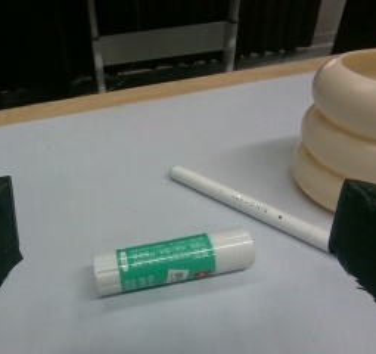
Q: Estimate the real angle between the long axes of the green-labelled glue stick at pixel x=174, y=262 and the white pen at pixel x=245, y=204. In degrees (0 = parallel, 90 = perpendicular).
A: 52 degrees.
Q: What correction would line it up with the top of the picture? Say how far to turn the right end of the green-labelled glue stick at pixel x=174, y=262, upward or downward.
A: Turn it 11 degrees down.
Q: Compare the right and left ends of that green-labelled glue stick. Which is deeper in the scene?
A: Right.
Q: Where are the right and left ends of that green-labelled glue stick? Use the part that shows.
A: x=254, y=247 and x=94, y=277
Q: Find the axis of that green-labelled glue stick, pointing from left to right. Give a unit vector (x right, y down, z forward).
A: (0.96, -0.15, 0.24)
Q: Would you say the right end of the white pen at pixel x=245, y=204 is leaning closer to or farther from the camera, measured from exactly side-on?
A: Closer.
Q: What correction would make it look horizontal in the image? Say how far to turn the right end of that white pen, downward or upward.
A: Turn it 25 degrees up.
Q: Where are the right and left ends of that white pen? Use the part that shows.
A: x=331, y=243 and x=170, y=169
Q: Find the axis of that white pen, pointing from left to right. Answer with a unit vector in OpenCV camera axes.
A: (0.81, 0.37, -0.45)
